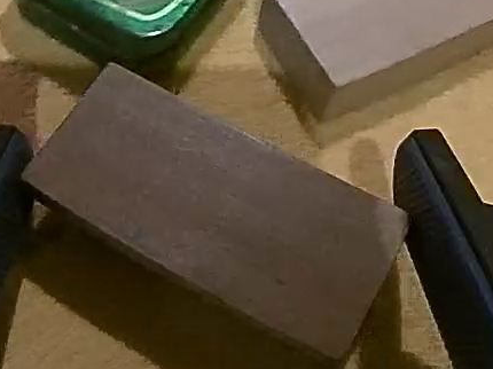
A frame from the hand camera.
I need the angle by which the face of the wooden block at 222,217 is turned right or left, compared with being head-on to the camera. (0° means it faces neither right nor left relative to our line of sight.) 2° right
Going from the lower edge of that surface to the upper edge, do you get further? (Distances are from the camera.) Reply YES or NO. YES
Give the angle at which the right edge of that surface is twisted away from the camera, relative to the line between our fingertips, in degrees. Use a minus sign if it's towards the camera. 0
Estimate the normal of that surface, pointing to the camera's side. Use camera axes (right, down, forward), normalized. x=0.06, y=-0.38, z=-0.92
